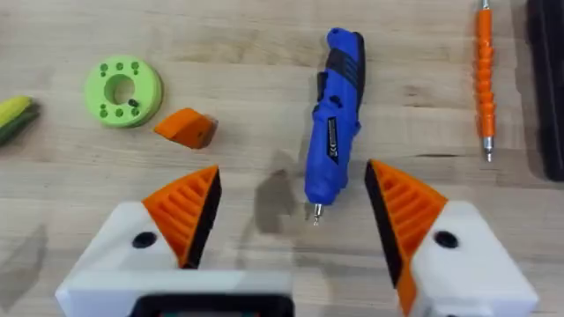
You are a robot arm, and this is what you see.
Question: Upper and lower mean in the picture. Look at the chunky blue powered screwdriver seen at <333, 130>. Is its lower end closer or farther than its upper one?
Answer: closer

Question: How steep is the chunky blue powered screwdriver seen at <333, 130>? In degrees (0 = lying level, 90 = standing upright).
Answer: 3 deg

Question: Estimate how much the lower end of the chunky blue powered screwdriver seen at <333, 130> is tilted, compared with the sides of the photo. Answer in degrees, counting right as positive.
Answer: -11

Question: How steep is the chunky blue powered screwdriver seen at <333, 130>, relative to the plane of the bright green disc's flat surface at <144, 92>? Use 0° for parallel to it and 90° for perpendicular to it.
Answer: 3 deg

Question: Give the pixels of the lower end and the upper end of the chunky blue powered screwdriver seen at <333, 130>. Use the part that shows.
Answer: <315, 224> and <352, 29>

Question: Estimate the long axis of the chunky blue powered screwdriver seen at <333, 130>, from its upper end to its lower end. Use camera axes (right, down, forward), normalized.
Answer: x=-0.20, y=0.97, z=-0.12

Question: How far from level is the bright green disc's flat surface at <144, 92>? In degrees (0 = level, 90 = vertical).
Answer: 0 deg

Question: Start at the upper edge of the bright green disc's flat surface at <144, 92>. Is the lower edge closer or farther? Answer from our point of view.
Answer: closer

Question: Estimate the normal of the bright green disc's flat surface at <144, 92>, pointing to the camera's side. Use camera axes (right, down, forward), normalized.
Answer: x=-0.04, y=-0.09, z=-1.00

